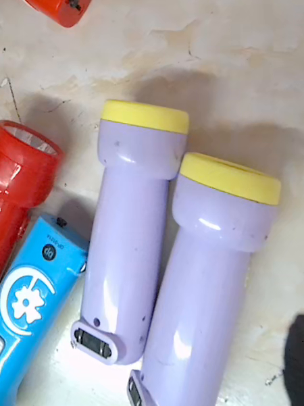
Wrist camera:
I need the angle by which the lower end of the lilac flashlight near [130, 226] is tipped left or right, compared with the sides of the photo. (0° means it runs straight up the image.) 10 degrees left
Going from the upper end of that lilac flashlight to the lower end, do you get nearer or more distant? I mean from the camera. more distant
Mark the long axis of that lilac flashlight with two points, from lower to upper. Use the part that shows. [106, 363] and [151, 105]
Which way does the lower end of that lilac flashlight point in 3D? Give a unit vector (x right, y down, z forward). x=-0.20, y=0.97, z=0.16
